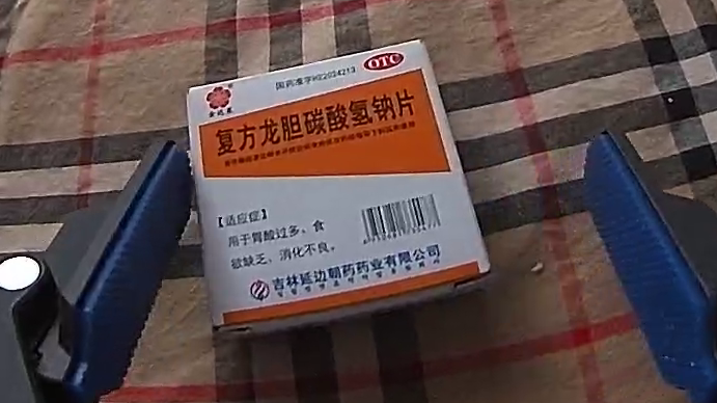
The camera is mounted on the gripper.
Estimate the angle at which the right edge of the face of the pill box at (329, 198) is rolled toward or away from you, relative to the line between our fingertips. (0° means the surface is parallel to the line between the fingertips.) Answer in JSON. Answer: {"direction": "toward", "degrees": 5}
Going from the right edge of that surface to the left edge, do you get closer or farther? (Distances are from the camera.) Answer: farther
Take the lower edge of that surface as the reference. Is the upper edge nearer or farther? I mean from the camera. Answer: farther
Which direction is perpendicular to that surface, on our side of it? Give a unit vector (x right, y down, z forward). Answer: x=-0.14, y=-0.27, z=-0.95
